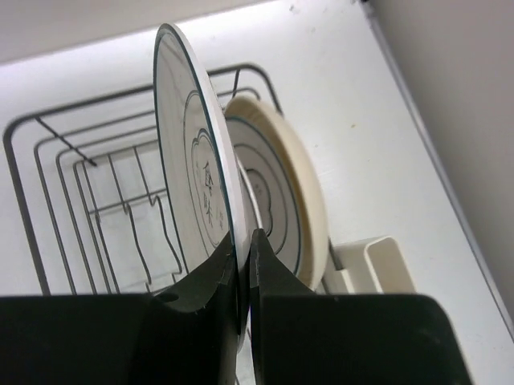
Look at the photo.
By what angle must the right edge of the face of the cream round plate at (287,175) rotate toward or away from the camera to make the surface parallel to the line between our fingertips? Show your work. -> Normal (right, down, forward): x=-0.91, y=0.28, z=-0.30
Line between the fingertips: x=1.00, y=-0.01, z=-0.01
Result: turn it away from the camera by 66 degrees
